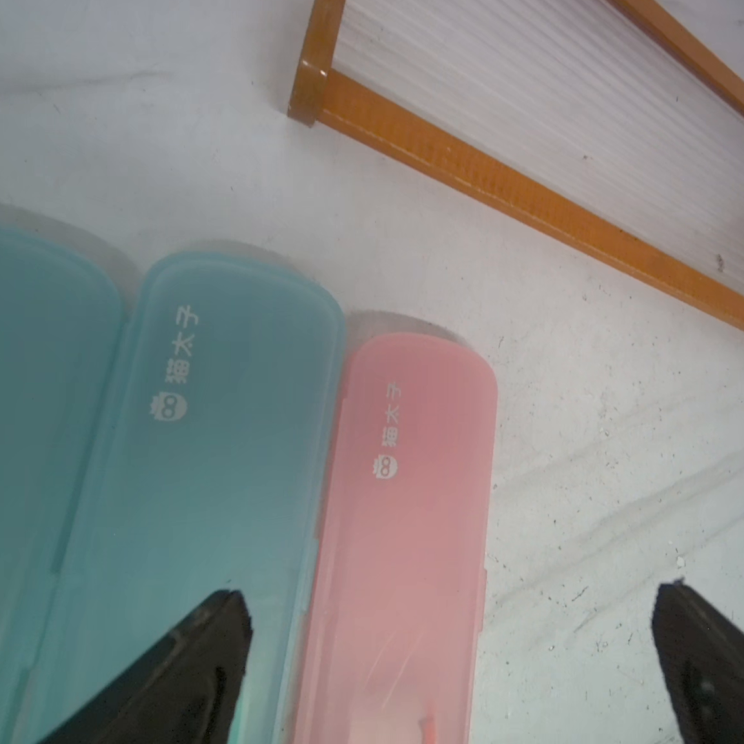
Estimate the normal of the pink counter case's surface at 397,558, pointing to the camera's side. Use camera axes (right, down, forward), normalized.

x=0.29, y=-0.07, z=-0.96

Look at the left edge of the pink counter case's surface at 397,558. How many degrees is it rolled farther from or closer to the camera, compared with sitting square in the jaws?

closer to the camera by 25 degrees

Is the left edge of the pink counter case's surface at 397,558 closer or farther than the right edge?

closer

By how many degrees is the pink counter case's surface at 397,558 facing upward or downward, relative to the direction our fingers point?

upward by 33 degrees

